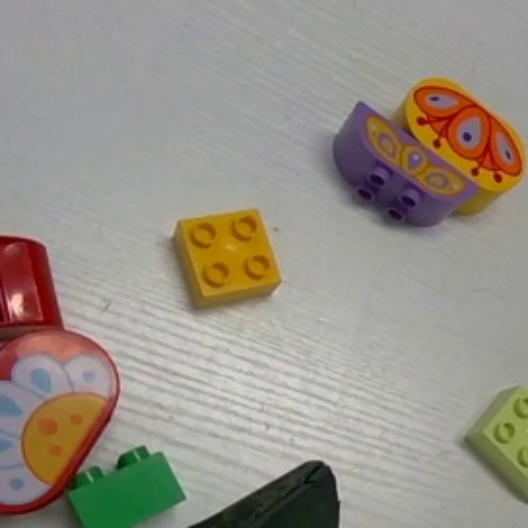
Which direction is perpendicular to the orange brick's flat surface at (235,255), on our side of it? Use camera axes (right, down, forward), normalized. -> [0.20, -0.27, -0.94]
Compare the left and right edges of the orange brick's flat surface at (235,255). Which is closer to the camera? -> left
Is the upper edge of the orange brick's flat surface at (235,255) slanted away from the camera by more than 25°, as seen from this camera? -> no
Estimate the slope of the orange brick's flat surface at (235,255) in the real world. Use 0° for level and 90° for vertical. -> 2°
